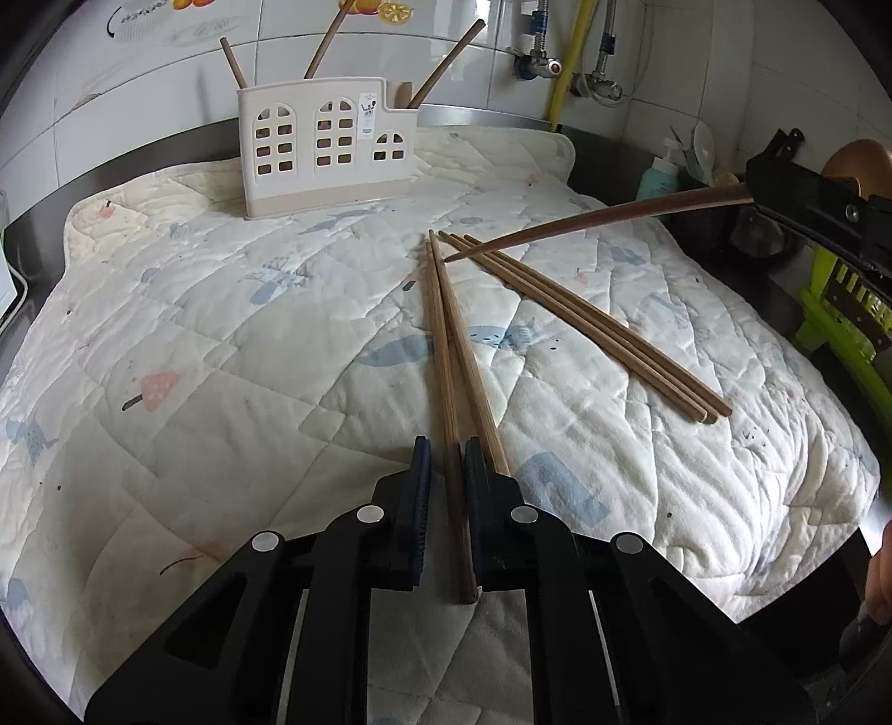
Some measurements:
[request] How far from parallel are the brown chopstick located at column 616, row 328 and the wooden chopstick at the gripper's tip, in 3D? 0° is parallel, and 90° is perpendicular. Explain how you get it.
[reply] Ends: right column 730, row 416; left column 491, row 251
Axis, left to right (right, down, forward): x=0.65, y=0.57, z=-0.50
Other ends: upper column 430, row 241; lower column 468, row 603
Other axis, lower to upper: x=-0.08, y=-0.69, z=0.72
Result: 36°
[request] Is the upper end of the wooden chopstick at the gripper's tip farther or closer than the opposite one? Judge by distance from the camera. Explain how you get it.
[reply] Ends: upper column 430, row 241; lower column 468, row 603
Axis, lower to upper (right, down, forward): x=-0.08, y=-0.69, z=0.72
Result: farther
